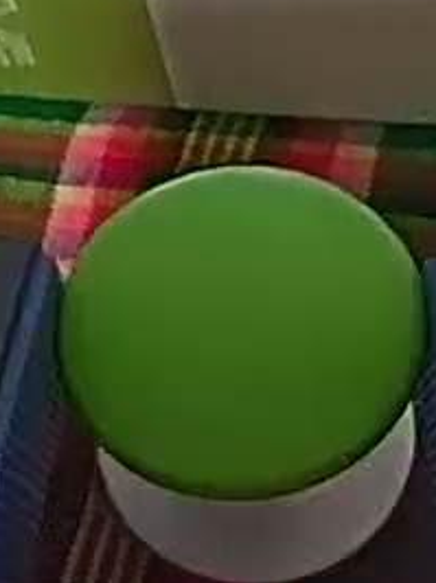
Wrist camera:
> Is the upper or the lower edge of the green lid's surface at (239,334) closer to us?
the lower edge
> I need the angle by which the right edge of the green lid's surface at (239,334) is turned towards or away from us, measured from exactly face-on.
5 deg towards us
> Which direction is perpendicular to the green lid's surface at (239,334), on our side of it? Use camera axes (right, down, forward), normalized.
[-0.09, -0.43, -0.90]
